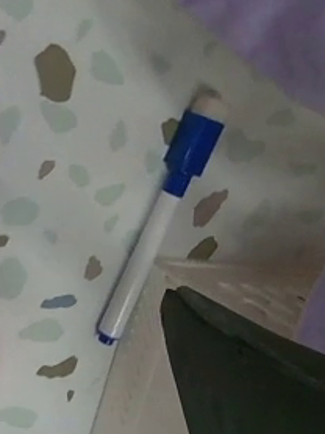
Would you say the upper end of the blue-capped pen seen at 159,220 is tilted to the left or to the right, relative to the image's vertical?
To the right

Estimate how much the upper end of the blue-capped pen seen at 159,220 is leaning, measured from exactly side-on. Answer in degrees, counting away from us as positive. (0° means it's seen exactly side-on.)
-11

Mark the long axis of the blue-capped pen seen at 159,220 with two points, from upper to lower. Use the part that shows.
216,92 and 103,343

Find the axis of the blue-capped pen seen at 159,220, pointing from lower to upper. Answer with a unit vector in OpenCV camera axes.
x=0.39, y=-0.90, z=-0.18

